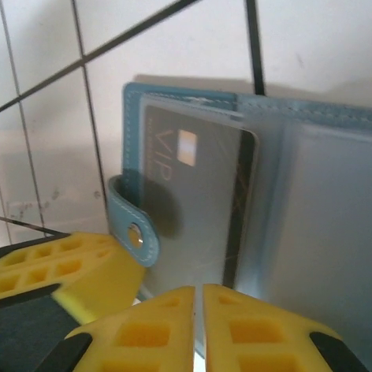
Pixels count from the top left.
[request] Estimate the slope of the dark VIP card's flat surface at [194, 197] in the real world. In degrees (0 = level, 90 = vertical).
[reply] 3 degrees
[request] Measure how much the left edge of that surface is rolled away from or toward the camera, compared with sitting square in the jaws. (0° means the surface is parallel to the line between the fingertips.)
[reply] 45 degrees away
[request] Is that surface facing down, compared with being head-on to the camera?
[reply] yes
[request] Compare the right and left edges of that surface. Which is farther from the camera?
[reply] left
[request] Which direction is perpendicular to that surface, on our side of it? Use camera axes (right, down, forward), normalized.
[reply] x=-0.73, y=0.14, z=-0.67
